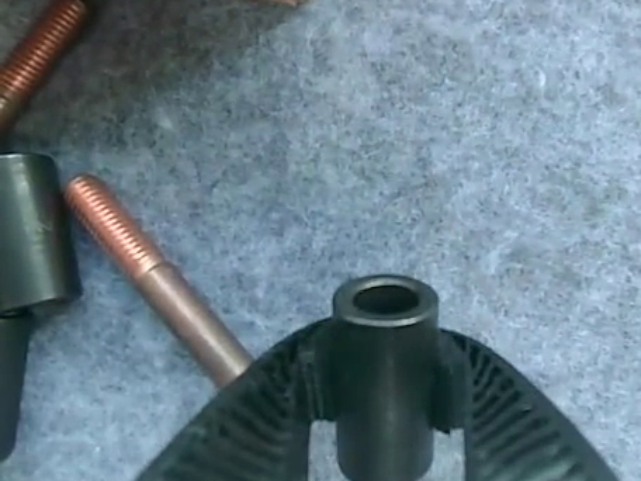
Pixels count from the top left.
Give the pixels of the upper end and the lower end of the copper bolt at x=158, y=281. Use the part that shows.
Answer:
x=73, y=179 and x=237, y=376
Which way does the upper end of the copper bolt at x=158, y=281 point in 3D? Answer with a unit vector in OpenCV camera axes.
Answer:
(-0.64, -0.75, 0.19)
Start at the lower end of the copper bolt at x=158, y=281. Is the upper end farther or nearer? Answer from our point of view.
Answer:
Farther.
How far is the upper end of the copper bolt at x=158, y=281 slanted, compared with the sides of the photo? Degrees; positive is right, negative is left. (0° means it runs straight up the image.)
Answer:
-40
